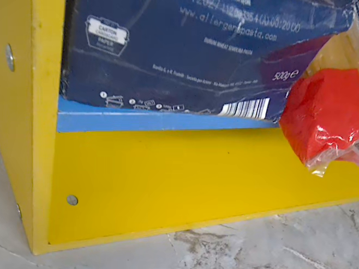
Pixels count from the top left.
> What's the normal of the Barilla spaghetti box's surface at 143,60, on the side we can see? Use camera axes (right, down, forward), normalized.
[0.10, 0.76, -0.65]
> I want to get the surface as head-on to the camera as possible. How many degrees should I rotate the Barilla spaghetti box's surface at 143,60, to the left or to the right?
turn it 5° left
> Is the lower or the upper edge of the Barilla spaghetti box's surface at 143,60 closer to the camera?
upper
